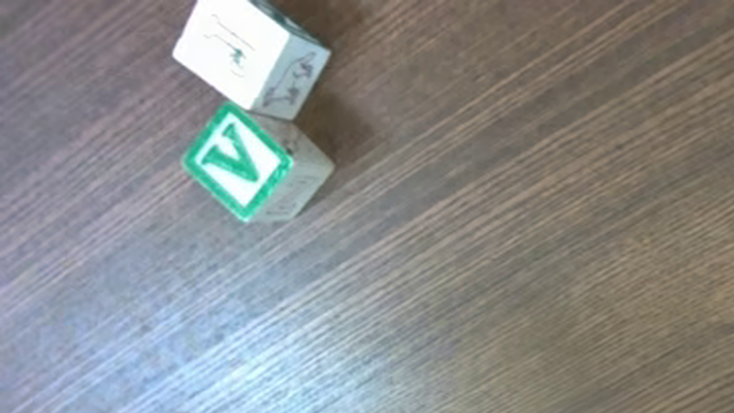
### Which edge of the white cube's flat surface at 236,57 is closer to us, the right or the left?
Right

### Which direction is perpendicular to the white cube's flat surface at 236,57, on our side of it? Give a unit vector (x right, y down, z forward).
(-0.38, 0.05, -0.92)

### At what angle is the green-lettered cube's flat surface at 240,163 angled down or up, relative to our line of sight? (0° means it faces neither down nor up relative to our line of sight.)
0°

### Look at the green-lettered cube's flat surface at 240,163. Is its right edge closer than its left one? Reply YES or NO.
YES

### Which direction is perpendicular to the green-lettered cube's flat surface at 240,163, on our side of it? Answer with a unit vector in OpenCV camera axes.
(-0.40, 0.04, -0.92)

